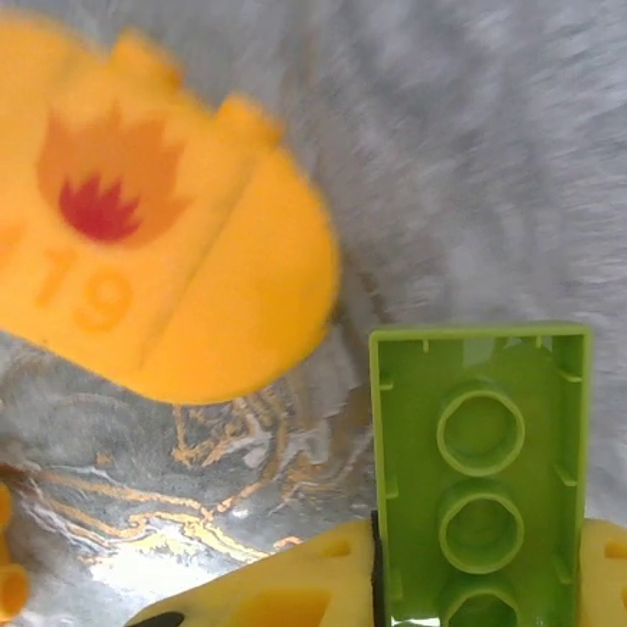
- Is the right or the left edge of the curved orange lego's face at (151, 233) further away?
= Left
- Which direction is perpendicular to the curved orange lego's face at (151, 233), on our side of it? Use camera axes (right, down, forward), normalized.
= x=-0.09, y=0.00, z=-1.00
